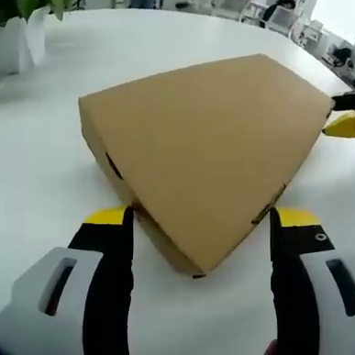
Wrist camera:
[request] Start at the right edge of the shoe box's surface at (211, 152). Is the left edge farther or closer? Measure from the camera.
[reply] closer
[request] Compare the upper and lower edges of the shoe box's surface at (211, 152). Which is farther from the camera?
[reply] the upper edge
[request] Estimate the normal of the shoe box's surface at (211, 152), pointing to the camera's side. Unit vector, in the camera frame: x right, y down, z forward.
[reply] x=0.14, y=-0.46, z=-0.88
